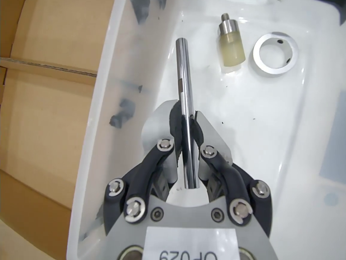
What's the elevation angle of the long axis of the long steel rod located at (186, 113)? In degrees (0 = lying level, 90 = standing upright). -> 4°
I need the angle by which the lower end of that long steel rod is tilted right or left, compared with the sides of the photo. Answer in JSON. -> {"direction": "right", "degrees": 4}
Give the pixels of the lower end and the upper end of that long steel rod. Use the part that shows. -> (191, 188) and (182, 37)
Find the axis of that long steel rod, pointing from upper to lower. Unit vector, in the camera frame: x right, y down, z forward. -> [0.06, 1.00, 0.02]
